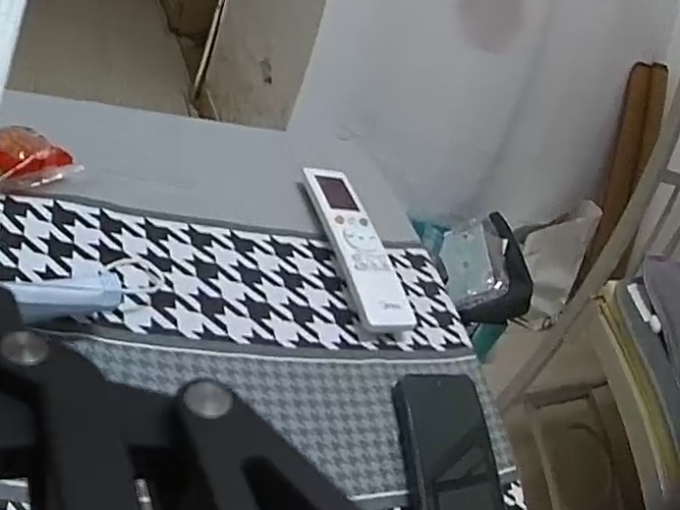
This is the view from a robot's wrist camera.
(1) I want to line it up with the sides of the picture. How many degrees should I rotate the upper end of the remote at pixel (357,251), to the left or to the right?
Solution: Turn it 22 degrees right.
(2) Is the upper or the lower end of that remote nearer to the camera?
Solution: Lower.
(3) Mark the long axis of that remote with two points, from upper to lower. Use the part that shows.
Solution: (317,160) and (390,344)
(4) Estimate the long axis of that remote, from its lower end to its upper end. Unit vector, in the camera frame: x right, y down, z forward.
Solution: [-0.30, -0.68, 0.67]
